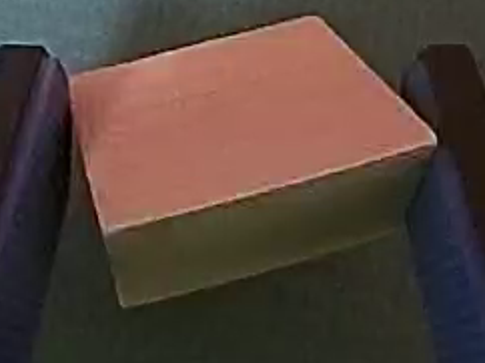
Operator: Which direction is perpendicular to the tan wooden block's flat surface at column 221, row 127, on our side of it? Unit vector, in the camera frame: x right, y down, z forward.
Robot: (-0.16, -0.77, -0.62)
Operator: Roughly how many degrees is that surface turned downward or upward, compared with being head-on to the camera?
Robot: Up by 54 deg
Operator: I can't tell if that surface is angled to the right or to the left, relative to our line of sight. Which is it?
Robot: Left
